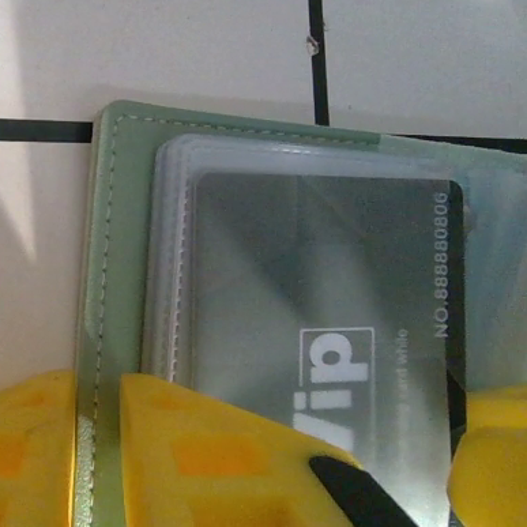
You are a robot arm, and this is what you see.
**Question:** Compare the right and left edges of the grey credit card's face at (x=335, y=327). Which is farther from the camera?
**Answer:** The right edge

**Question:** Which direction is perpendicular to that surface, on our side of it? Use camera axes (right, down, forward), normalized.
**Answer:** [0.56, 0.04, -0.83]

